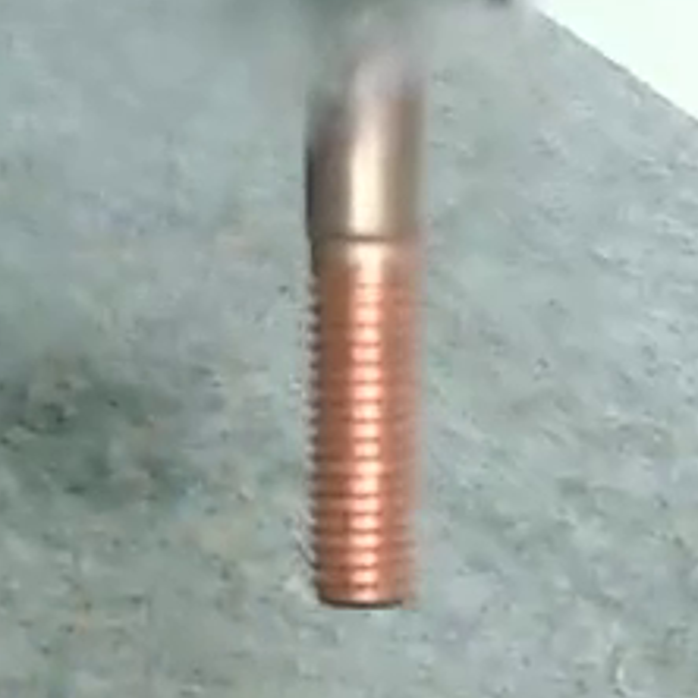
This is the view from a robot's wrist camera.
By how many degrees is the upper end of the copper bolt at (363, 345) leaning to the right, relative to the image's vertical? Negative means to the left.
0
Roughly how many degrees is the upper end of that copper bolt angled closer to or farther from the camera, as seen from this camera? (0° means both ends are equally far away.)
4° closer
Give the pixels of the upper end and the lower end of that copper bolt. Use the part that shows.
(365, 57) and (362, 605)
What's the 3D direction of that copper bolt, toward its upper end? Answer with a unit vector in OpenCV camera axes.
x=0.01, y=-1.00, z=-0.06
